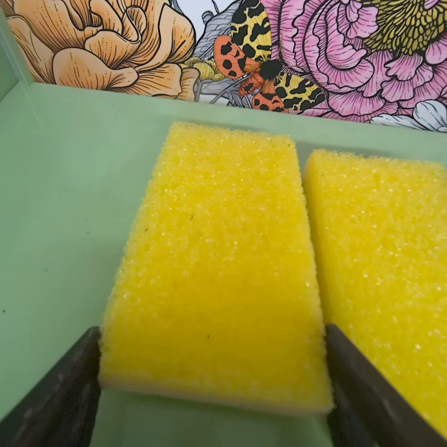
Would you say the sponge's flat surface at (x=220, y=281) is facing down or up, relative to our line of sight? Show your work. Normal (right, down, forward): x=0.12, y=-0.59, z=-0.80
Result: up
